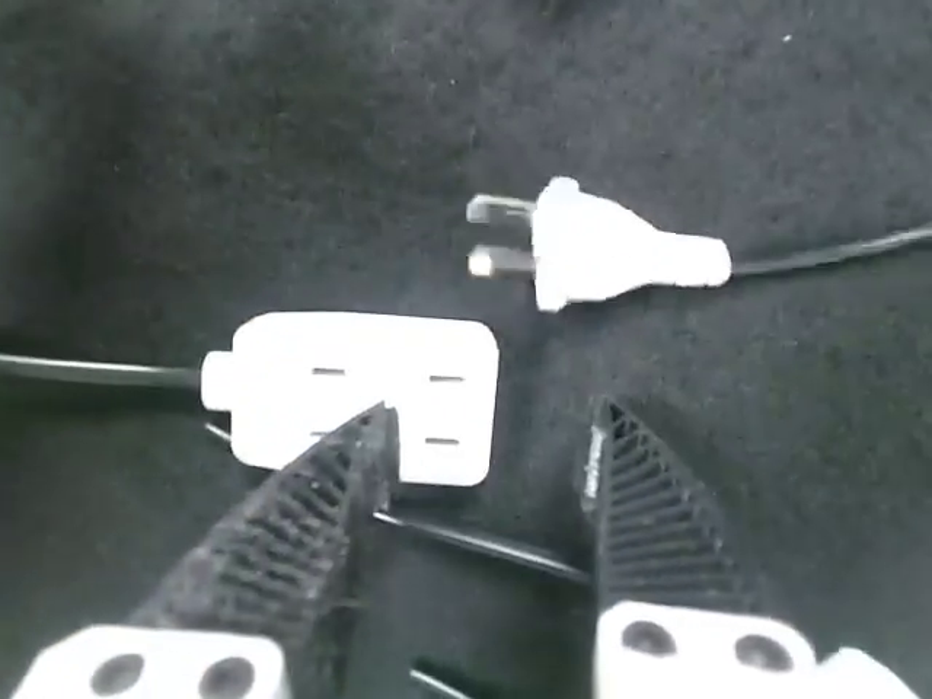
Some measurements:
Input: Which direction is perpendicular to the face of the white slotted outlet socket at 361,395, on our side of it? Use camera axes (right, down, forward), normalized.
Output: x=-0.02, y=0.11, z=-0.99
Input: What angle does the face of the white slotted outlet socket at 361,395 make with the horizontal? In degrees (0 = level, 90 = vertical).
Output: 2°.
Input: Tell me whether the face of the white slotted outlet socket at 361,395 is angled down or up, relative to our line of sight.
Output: Down.
